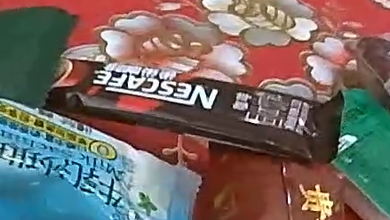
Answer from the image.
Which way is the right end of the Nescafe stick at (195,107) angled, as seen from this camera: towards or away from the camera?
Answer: Towards the camera.
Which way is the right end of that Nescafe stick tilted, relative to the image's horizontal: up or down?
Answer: Down.
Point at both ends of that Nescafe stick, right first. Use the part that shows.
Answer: (338,139) and (49,82)
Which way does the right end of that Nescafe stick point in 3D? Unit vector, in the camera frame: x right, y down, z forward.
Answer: (0.96, 0.19, -0.21)
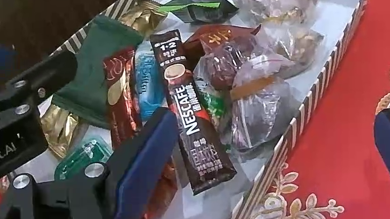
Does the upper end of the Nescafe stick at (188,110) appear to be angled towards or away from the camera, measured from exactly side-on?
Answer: Away from the camera.
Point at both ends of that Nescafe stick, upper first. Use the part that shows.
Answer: (165,31) and (216,188)
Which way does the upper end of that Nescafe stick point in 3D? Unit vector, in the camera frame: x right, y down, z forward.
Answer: (-0.25, -0.75, 0.61)
